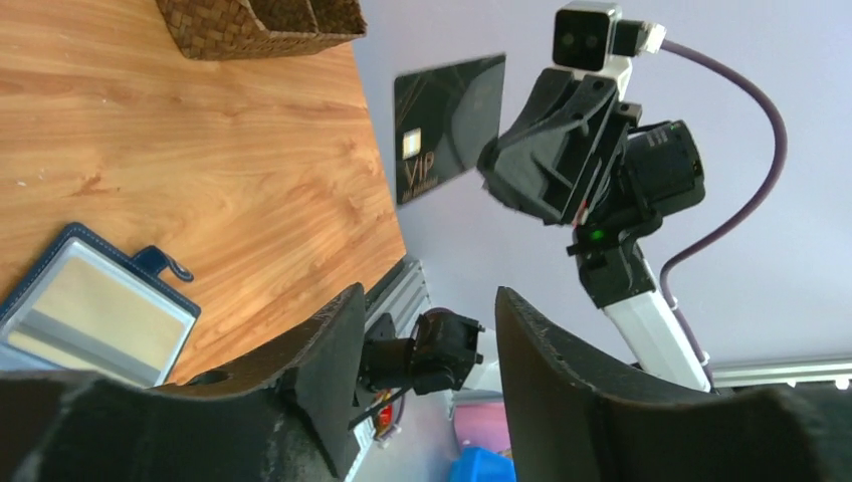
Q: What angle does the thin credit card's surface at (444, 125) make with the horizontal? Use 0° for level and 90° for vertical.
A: 34°
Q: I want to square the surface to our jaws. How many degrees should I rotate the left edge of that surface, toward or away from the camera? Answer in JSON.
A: {"turn": "away", "degrees": 50}
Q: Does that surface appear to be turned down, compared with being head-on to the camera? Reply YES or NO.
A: YES
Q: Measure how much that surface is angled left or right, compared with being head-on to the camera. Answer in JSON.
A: {"direction": "right", "degrees": 52}
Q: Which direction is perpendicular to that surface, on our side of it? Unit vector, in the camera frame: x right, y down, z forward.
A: [0.75, 0.32, -0.58]
